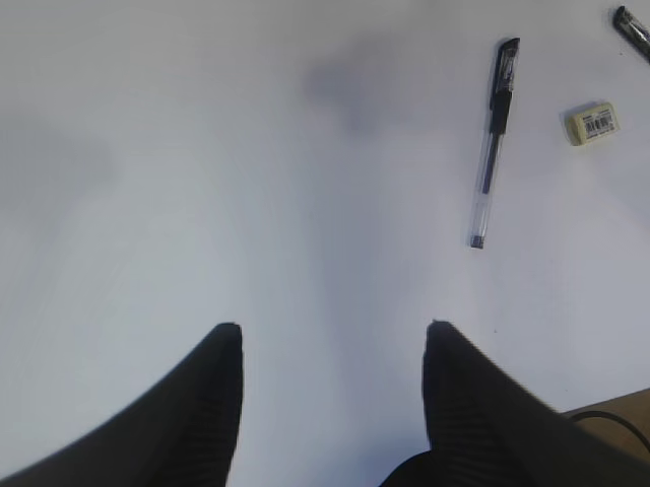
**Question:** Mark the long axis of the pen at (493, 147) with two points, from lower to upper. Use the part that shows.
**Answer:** (476, 248) and (511, 37)

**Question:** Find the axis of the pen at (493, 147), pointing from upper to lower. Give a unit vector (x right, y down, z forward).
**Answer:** (-0.13, 0.98, 0.12)

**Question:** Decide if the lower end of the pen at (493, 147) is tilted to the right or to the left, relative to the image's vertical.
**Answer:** left

